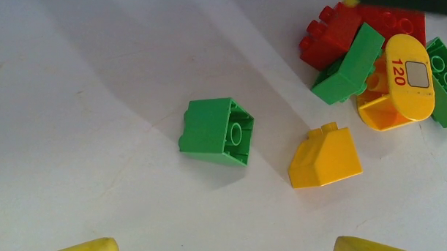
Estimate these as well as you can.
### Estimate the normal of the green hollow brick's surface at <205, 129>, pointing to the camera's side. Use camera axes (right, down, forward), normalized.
x=-0.52, y=-0.32, z=-0.79

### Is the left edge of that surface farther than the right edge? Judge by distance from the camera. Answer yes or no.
Yes

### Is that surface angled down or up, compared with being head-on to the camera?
Up

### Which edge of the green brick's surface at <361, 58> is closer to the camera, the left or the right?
Left

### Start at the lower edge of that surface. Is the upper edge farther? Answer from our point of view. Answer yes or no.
Yes

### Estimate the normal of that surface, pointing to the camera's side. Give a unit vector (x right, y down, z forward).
x=0.25, y=-0.25, z=-0.94

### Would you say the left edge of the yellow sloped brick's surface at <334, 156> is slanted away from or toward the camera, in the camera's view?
Toward

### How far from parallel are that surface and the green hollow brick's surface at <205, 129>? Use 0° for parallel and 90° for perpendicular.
46°

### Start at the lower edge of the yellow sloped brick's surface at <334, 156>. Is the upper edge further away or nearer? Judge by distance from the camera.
Further away

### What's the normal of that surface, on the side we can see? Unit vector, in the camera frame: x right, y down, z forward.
x=0.24, y=-0.28, z=-0.93

